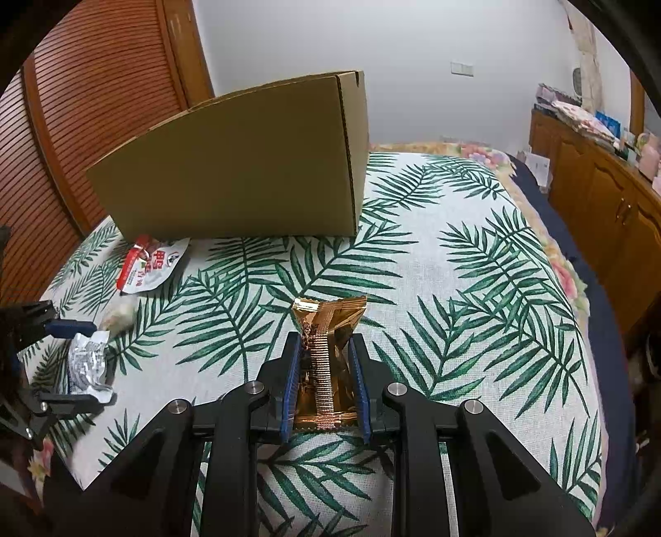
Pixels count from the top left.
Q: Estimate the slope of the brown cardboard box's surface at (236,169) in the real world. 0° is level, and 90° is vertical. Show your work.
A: Normal (right, down, forward): (-0.16, 0.74, -0.66)
Up: (-0.12, -0.71, -0.70)
Result: 87 degrees
